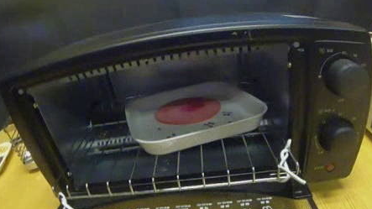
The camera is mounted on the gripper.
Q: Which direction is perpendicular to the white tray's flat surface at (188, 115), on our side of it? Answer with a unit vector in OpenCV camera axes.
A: (-0.18, -0.90, -0.40)
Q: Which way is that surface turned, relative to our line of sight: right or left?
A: Left
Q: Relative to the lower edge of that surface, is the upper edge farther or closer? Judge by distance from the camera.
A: Farther
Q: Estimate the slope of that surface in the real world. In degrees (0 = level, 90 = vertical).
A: 1°
